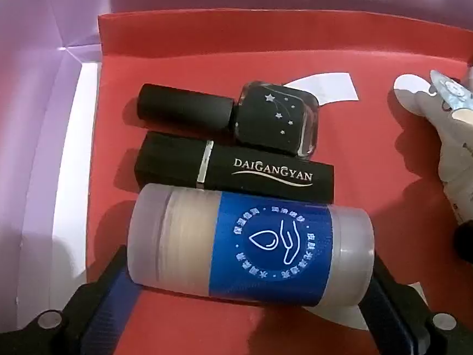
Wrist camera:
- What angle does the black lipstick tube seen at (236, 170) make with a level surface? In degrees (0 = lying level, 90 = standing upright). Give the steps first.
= Ends: left (136, 153); right (335, 186)
Axis, right to left (right, down, forward): (-0.99, -0.16, 0.02)
Up: (0.09, -0.47, -0.88)
Result: 2°
